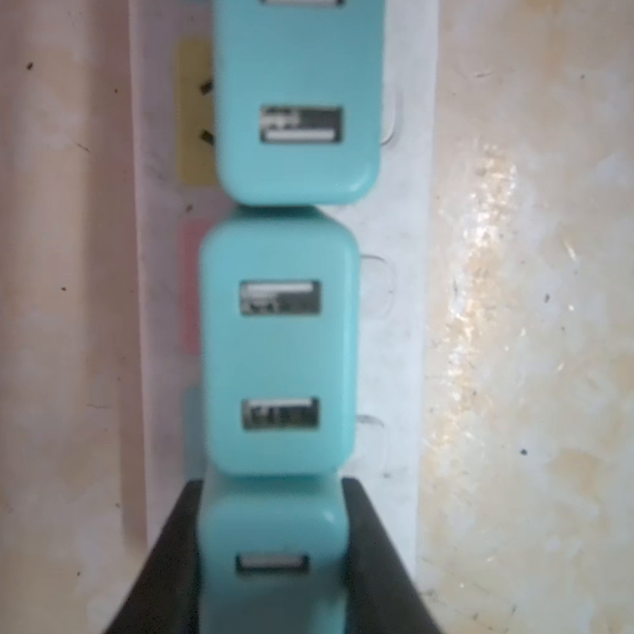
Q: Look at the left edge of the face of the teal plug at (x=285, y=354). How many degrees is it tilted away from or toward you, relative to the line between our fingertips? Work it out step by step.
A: Normal (right, down, forward): x=0.13, y=0.28, z=-0.95
Line between the fingertips: x=0.99, y=-0.01, z=0.11
Result: Toward by 1 deg.
